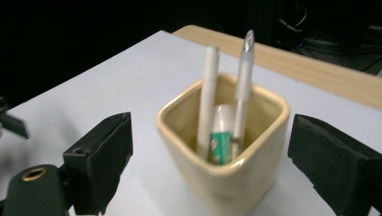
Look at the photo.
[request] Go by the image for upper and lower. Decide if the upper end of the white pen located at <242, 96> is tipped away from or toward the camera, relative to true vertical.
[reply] Away from the camera.
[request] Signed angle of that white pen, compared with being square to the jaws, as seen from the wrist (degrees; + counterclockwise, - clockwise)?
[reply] -3
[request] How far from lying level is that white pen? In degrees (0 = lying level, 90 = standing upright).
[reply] 55°.
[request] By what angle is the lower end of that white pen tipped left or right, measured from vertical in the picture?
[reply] 7° left.
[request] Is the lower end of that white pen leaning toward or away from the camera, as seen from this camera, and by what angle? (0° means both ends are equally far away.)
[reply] 10° away from the camera.
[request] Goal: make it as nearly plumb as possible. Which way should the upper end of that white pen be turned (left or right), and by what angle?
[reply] Turn it 11° left.
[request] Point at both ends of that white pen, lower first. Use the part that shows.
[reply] <234, 160> and <250, 30>
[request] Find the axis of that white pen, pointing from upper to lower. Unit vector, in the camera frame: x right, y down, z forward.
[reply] x=-0.06, y=0.97, z=0.23
